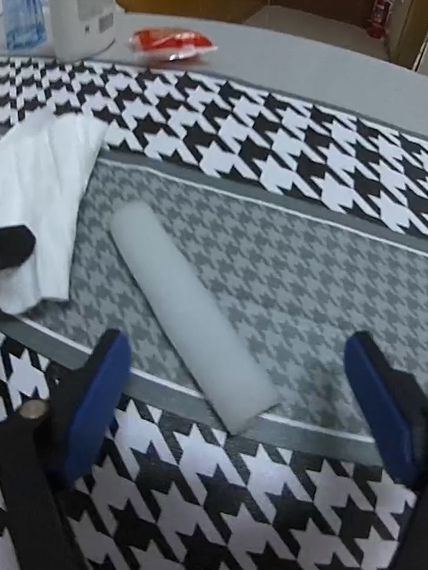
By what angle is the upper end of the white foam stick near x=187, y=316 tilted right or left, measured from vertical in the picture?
Left by 32°
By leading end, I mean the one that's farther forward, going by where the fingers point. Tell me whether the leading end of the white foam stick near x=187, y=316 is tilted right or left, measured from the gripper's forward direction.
Left
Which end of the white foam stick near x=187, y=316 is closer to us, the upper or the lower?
Lower
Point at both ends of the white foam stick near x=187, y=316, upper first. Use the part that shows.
x=123, y=206 and x=257, y=421
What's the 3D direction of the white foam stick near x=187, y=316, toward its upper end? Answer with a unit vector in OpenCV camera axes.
(-0.51, -0.75, 0.41)
